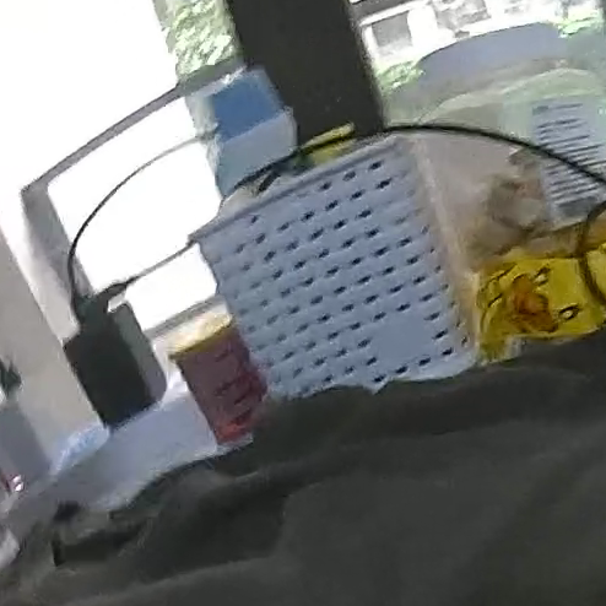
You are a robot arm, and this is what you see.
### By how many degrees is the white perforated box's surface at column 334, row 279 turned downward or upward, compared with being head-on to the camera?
16° down.

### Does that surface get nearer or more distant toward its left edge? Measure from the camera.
More distant.

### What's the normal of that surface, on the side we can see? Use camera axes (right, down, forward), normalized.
[-0.20, 0.30, -0.93]

